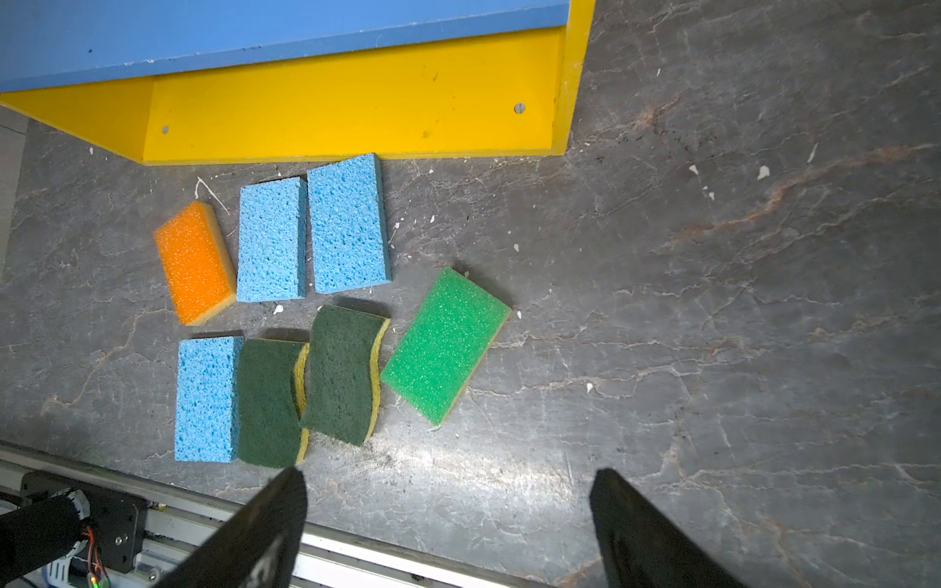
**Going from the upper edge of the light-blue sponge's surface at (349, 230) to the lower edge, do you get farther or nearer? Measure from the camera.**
nearer

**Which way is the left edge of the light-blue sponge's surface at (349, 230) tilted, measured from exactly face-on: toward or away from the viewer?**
away

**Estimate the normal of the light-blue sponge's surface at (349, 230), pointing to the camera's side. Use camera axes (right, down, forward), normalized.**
[-0.18, -0.08, -0.98]

